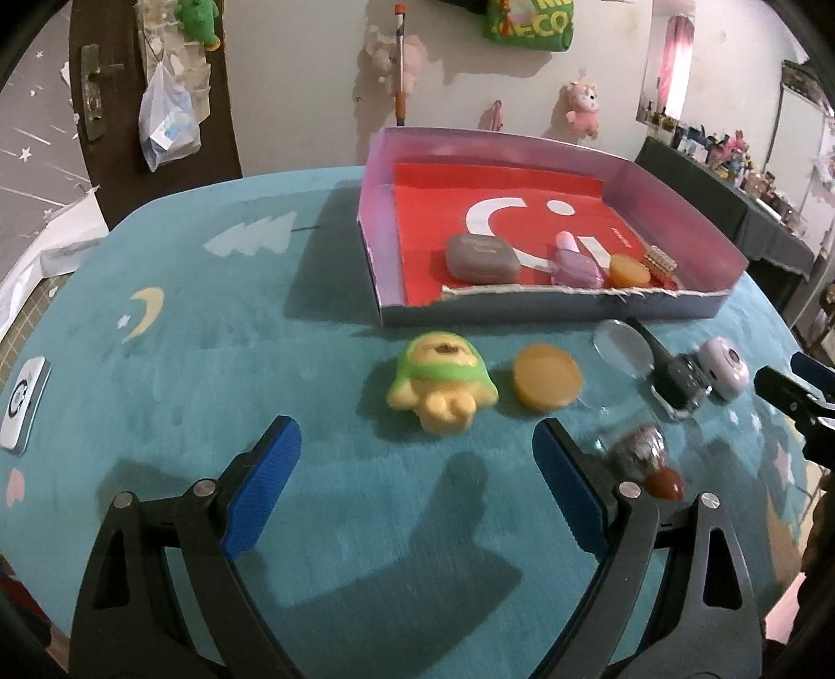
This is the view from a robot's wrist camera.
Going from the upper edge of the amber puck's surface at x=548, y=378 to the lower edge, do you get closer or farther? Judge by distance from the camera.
closer

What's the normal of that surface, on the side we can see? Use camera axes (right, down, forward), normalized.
x=0.03, y=-0.59, z=-0.81

